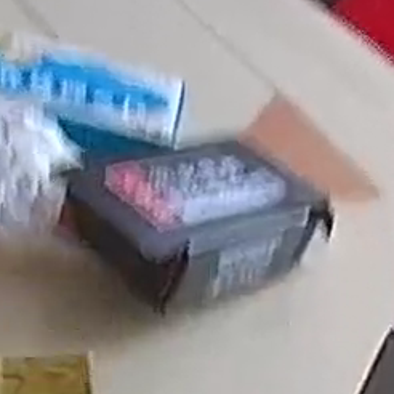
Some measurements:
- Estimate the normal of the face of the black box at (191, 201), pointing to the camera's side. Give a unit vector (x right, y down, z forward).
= (0.34, -0.83, -0.45)
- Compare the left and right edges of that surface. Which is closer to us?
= The left edge.
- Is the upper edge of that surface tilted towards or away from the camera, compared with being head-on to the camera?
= Away from the camera.
